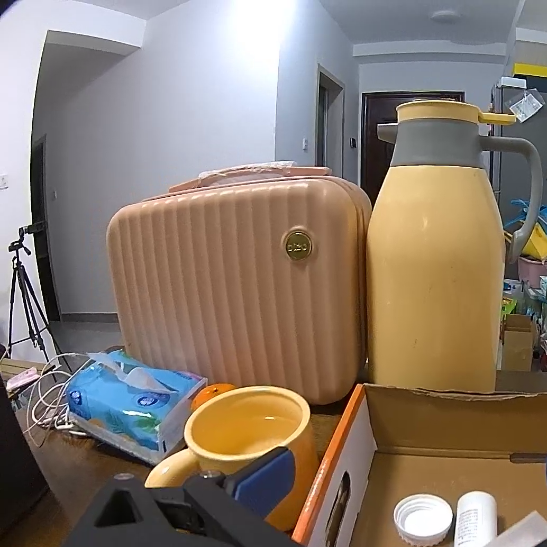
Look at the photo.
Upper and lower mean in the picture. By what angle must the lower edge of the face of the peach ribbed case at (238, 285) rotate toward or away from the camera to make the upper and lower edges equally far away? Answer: Turn it toward the camera by 16 degrees
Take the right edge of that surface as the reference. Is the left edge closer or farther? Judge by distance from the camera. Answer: Farther
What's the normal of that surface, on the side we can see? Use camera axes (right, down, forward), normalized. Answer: x=-0.38, y=0.22, z=-0.90
